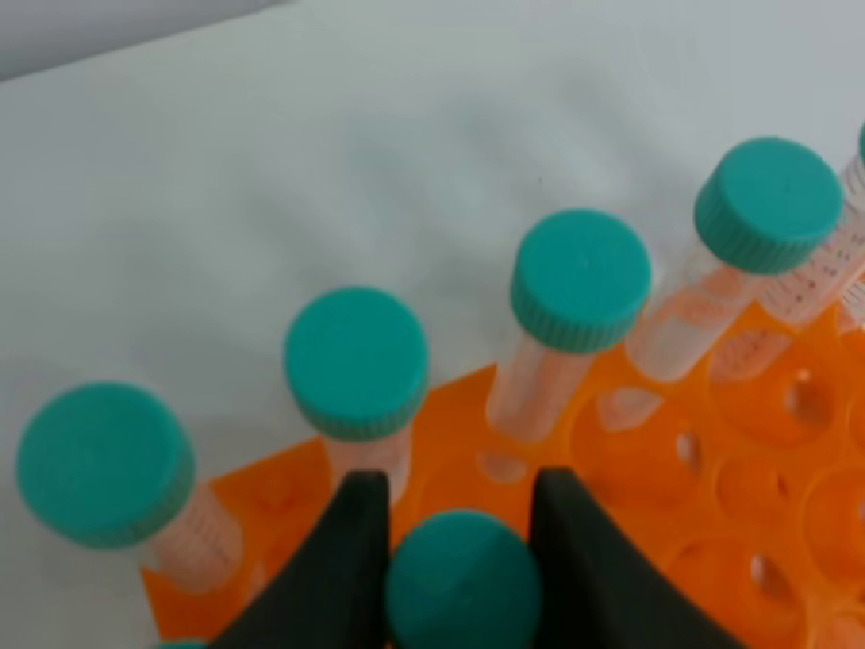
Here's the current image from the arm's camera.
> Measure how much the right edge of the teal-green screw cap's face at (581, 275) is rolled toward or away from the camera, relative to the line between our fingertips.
0 degrees
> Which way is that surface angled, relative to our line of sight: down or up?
Up
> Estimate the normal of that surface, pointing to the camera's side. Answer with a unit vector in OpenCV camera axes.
(0.00, -0.39, -0.92)
